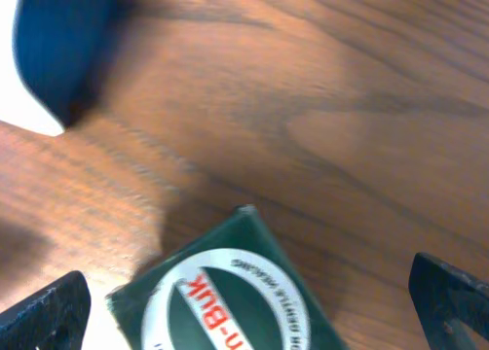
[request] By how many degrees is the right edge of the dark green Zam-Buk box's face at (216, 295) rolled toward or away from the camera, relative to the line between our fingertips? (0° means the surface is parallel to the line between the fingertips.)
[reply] Away from the camera by 1°.
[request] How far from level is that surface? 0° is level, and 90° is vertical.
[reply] 4°.
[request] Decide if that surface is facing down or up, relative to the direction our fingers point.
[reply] Up.
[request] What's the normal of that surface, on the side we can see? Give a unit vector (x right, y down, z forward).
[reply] x=0.03, y=-0.20, z=-0.98
